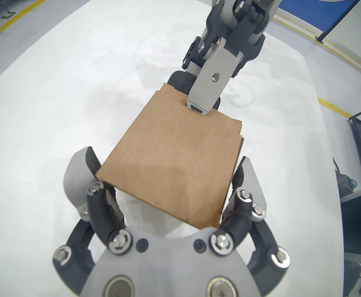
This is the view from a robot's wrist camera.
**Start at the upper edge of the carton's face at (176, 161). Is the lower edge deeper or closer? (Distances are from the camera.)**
closer

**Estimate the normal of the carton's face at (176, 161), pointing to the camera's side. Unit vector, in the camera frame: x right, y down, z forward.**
(0.25, -0.41, -0.88)

